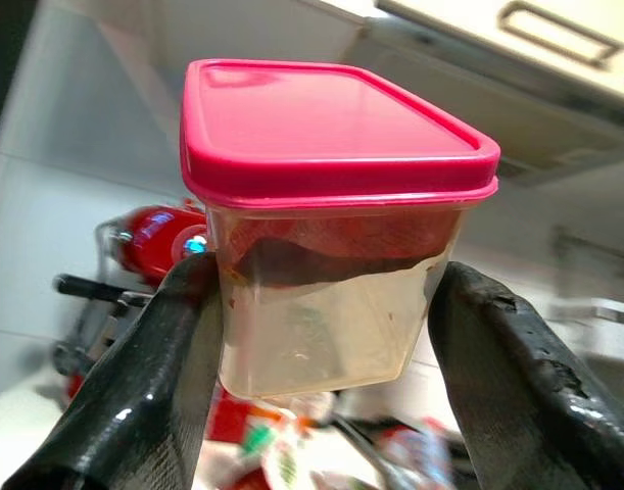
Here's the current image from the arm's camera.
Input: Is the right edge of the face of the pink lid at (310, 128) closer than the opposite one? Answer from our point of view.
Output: No.
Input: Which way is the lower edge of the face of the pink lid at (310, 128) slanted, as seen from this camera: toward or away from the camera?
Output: Toward the camera.
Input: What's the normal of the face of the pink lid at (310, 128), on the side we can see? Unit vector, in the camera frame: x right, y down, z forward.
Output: x=0.08, y=-0.85, z=-0.51
